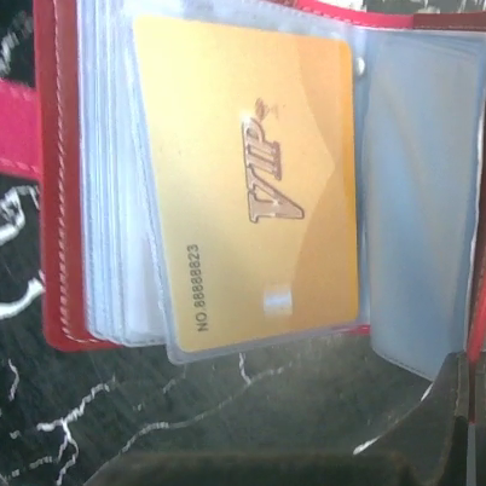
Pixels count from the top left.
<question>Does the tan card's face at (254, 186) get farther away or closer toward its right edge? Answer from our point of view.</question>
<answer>farther away</answer>
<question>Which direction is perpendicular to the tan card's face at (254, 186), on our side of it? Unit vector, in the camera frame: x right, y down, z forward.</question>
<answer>x=0.23, y=0.16, z=-0.96</answer>
